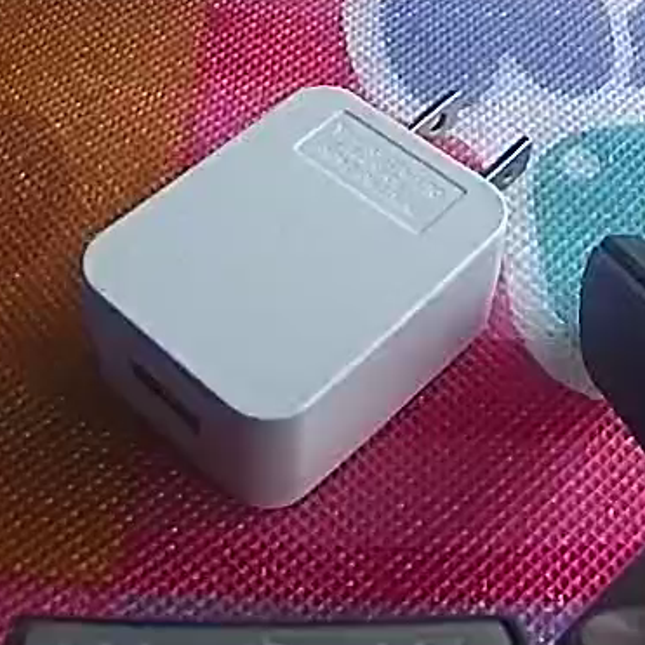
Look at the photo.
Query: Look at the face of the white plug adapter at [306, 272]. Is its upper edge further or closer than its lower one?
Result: further
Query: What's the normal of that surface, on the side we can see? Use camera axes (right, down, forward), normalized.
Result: (0.03, -0.56, -0.83)
